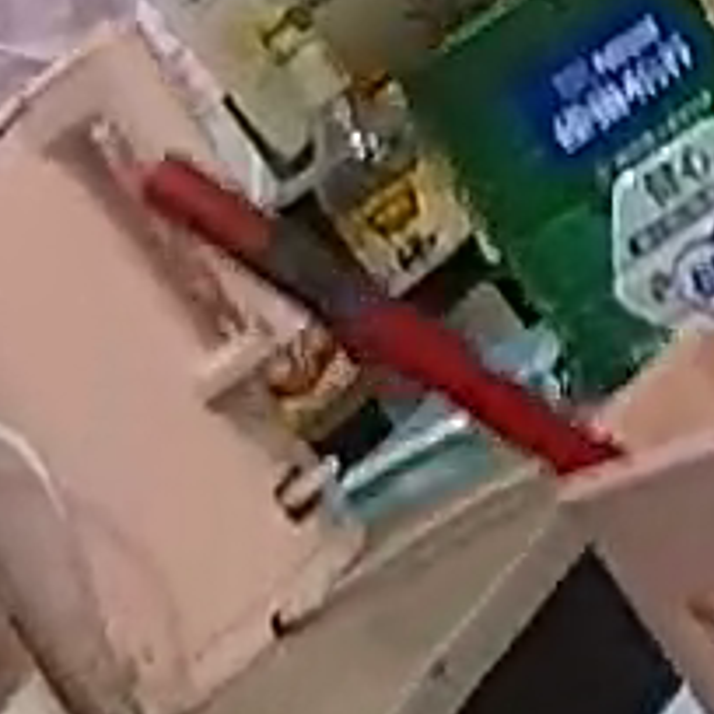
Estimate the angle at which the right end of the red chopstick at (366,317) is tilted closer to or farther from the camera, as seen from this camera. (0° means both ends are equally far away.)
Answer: 7° farther from the camera.
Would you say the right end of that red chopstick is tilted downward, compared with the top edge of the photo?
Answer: Yes.
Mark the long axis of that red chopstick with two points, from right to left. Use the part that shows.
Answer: (603,474) and (132,158)
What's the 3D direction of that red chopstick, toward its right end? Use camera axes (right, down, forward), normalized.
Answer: [0.84, 0.53, 0.13]
